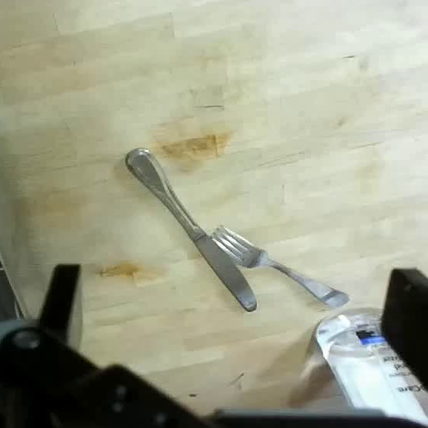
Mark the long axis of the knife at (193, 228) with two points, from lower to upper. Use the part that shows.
(257, 308) and (130, 150)
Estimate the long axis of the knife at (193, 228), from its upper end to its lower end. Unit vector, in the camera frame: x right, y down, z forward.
[0.49, 0.65, 0.58]
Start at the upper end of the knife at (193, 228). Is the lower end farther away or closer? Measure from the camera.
farther away
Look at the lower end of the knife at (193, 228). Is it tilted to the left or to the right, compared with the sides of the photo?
to the right
